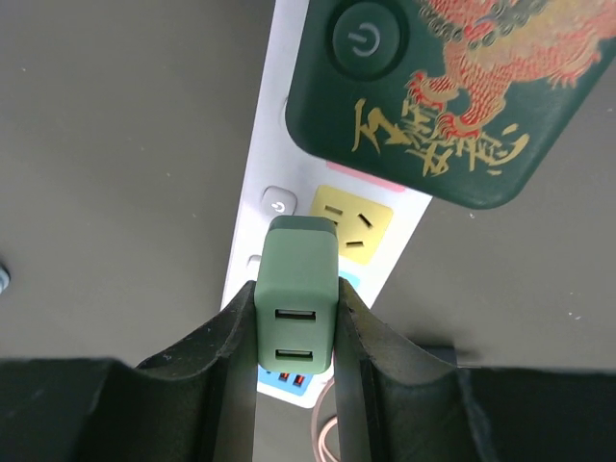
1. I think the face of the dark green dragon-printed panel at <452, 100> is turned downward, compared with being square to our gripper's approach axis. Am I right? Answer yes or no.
No.
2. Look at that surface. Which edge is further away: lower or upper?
Lower.
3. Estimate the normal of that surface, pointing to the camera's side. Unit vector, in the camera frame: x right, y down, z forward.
x=-0.21, y=0.56, z=-0.80
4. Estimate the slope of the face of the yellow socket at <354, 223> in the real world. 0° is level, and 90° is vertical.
1°.
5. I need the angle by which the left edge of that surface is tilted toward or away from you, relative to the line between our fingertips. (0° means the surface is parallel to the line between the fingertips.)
Away by 12°.
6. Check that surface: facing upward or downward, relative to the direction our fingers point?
Up.
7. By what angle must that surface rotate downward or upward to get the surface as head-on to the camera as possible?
Turn it up by 34°.
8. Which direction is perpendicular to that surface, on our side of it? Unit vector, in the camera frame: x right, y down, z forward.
x=-0.21, y=0.57, z=-0.80
